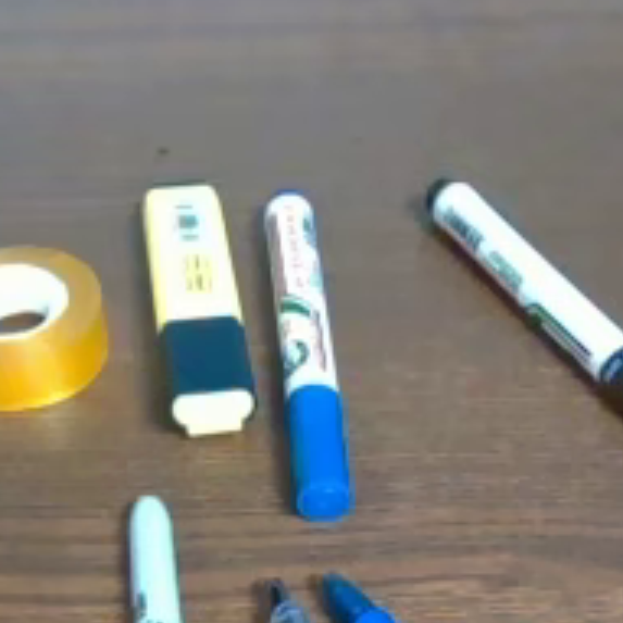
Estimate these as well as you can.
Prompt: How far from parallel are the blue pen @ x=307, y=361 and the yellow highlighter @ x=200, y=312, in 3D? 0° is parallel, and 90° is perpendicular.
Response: 5 degrees

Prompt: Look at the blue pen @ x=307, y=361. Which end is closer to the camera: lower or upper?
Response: Lower

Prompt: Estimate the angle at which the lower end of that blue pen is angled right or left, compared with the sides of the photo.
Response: 7 degrees right

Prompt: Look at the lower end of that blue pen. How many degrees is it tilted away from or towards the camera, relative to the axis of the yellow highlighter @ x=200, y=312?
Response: 1 degree away

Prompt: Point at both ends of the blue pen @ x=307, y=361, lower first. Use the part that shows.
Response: x=327, y=520 and x=286, y=193

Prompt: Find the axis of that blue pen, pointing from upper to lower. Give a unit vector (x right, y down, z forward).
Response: (0.09, 0.63, -0.77)

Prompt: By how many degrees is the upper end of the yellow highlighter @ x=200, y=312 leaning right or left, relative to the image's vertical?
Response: 9 degrees left

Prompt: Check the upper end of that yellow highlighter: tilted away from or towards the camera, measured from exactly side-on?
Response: Away

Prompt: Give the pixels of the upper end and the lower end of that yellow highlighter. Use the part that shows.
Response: x=178, y=184 and x=220, y=434

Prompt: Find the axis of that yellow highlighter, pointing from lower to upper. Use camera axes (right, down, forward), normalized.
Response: (-0.17, -0.59, 0.79)

